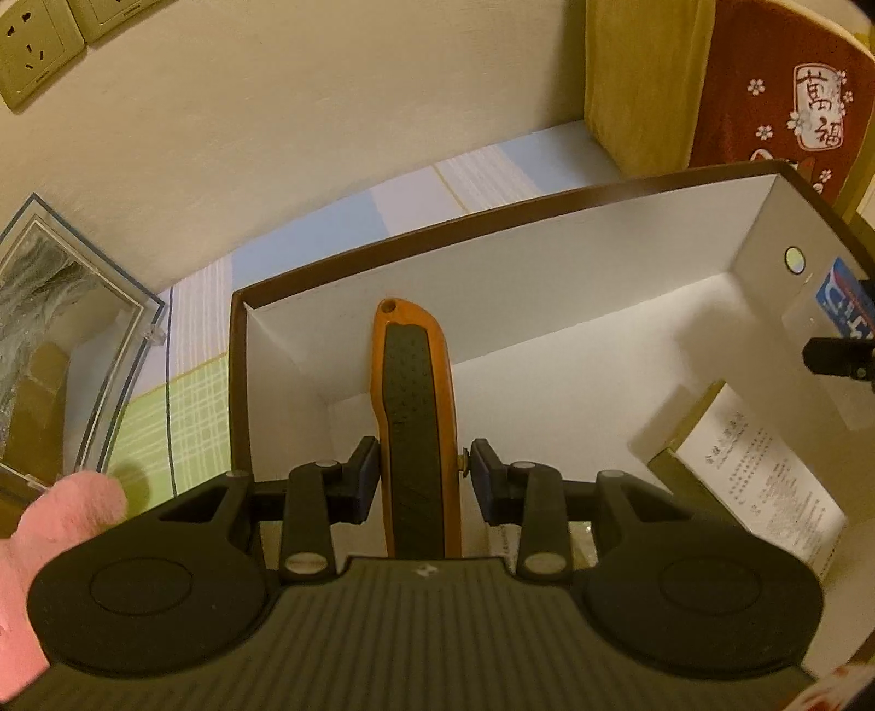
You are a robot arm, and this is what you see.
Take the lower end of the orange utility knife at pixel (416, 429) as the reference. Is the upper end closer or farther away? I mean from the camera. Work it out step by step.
Ends: upper (408, 297); lower (425, 560)
Axis, lower to upper (right, down, forward): x=-0.08, y=-0.91, z=0.41
Result: Farther away.
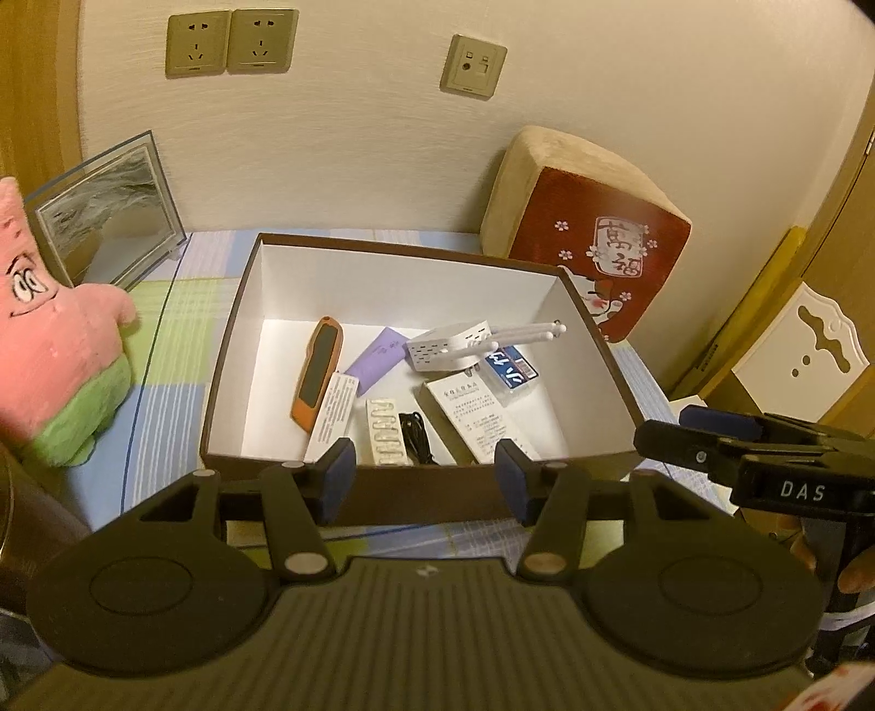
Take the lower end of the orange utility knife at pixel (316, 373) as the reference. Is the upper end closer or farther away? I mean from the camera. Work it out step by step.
Ends: upper (333, 317); lower (300, 430)
Axis, lower to upper (right, down, forward): x=0.05, y=-0.75, z=0.66
Result: Farther away.
